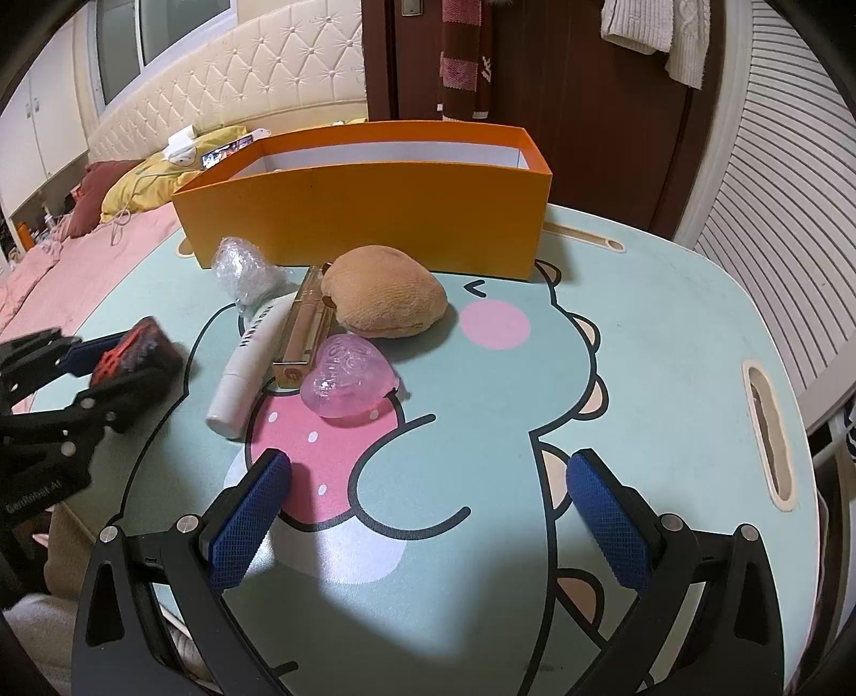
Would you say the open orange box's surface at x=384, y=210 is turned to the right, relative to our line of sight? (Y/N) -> N
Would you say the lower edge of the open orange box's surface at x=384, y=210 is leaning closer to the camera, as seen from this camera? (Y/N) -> N
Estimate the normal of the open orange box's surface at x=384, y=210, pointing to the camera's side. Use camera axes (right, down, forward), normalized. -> [-0.13, 0.78, -0.62]
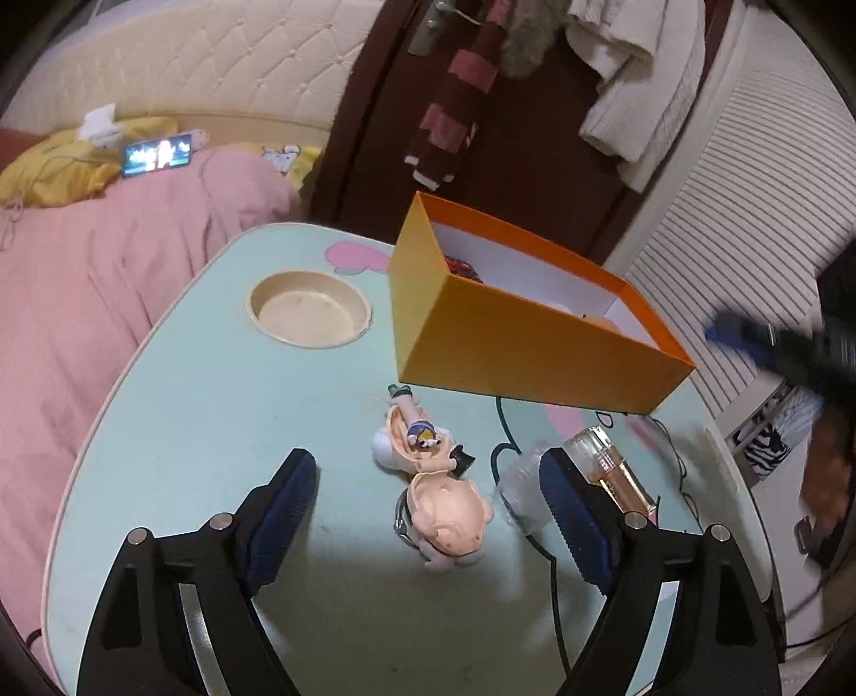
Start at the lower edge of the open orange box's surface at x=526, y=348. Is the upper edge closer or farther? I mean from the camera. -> closer
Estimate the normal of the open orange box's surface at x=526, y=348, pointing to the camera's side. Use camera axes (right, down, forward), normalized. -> [0.13, 0.69, -0.71]
